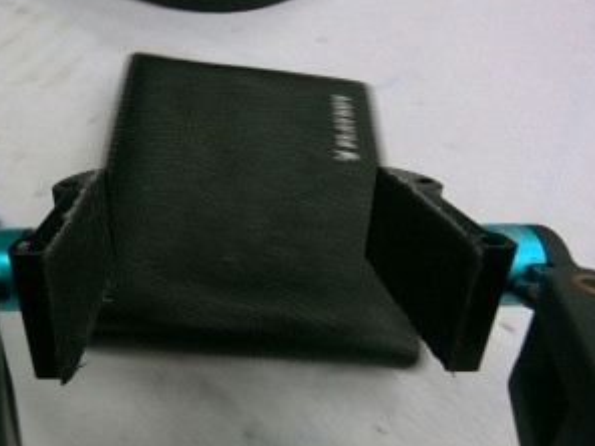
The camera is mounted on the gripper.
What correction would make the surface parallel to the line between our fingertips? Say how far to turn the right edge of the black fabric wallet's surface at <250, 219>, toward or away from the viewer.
turn it toward the viewer by 3°
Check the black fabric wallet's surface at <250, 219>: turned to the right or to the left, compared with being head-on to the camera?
to the right
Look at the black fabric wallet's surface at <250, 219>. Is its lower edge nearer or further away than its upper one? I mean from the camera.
nearer
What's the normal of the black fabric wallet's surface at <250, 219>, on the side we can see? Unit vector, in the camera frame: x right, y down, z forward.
(0.23, -0.51, -0.83)
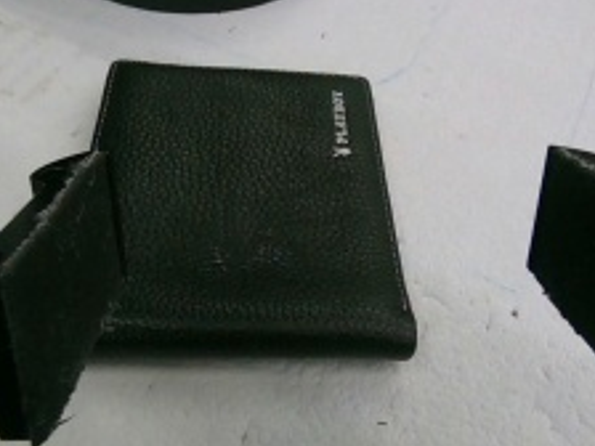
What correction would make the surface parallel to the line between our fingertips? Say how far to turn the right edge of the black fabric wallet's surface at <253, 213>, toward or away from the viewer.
turn it toward the viewer by 4°
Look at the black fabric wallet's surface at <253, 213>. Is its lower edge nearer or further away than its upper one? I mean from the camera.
nearer
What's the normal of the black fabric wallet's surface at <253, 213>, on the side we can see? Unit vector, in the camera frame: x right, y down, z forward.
(0.09, -0.58, -0.81)
